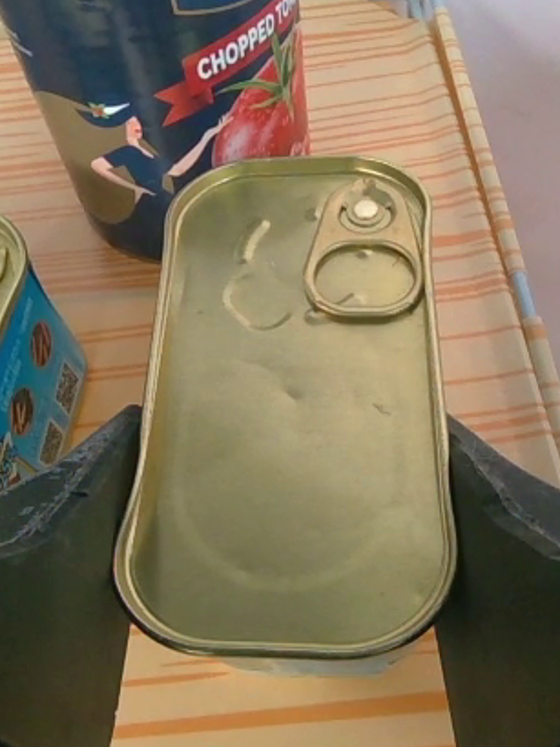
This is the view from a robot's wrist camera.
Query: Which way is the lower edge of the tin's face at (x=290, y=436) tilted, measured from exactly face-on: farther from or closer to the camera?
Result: Closer.
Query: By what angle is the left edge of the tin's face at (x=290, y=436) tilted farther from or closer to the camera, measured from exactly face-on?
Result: 7 degrees farther.
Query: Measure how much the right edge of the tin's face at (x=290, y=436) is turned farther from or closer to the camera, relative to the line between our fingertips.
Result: 7 degrees closer.
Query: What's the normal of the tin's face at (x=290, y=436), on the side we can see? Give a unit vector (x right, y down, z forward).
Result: [-0.13, -0.48, -0.87]
